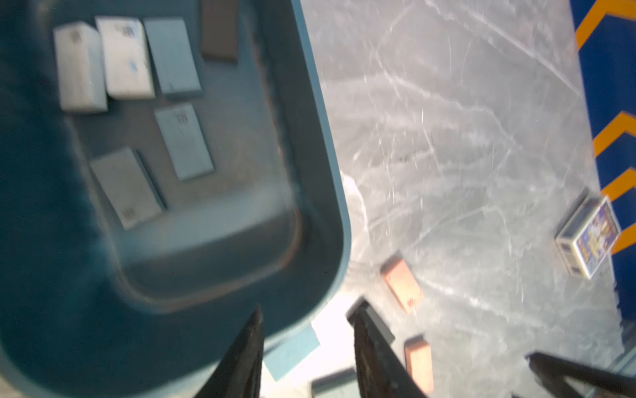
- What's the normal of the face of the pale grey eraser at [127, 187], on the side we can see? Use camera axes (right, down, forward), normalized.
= x=0.32, y=0.01, z=-0.95
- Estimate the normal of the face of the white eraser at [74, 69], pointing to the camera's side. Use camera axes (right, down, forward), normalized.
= x=-0.04, y=0.09, z=-1.00
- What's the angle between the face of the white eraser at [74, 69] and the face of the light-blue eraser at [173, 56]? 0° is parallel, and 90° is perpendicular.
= 21 deg.
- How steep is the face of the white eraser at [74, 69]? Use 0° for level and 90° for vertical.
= 22 deg.
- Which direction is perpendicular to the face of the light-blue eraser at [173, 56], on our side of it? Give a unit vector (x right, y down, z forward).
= x=0.31, y=0.02, z=-0.95
